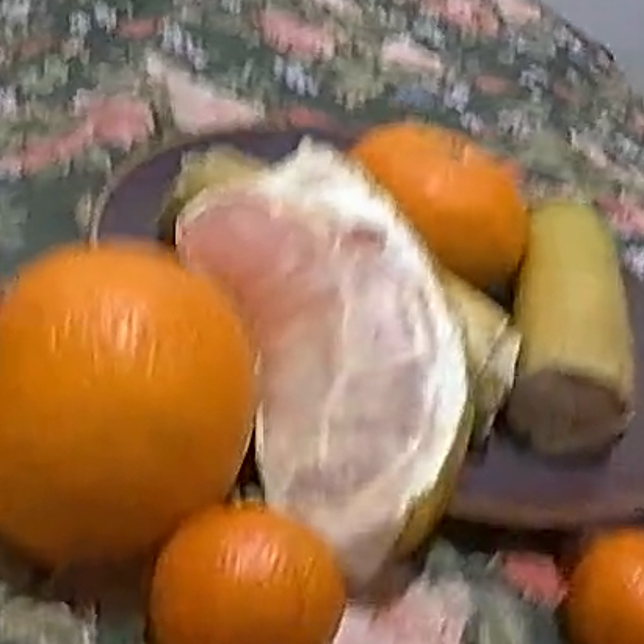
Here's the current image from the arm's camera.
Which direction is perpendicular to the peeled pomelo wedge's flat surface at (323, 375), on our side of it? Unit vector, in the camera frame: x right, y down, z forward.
(-0.26, -0.59, -0.77)
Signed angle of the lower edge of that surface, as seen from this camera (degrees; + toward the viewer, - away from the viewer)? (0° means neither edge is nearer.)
34
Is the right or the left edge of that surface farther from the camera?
Left
